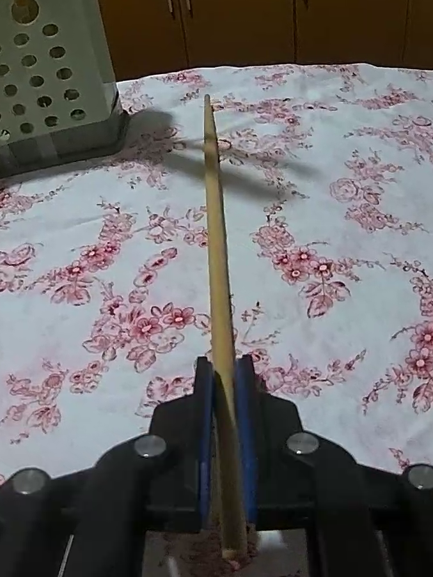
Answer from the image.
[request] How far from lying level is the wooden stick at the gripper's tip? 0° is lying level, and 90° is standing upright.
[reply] 4°
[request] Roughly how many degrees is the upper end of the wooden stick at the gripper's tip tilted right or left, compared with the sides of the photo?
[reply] 3° left
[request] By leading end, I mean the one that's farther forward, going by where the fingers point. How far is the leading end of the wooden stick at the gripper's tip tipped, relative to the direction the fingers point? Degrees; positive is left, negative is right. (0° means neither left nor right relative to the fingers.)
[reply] 3
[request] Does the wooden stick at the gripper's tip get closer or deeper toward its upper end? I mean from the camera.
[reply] deeper
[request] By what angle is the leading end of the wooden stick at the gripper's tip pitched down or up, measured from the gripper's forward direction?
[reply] 31° up
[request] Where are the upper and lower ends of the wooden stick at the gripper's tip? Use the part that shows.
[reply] (x=208, y=95) and (x=235, y=559)
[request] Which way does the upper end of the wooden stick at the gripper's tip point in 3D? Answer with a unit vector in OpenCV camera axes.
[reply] [-0.04, -0.74, 0.67]
